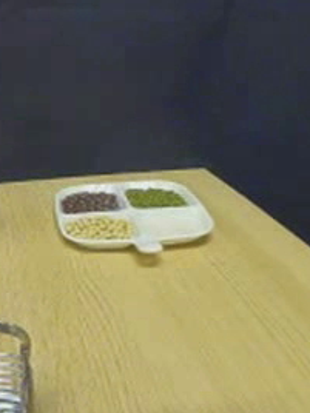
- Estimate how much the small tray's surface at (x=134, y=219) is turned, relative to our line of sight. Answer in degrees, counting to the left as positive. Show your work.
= Normal (right, down, forward): (0.07, -0.88, -0.48)
Result: -7
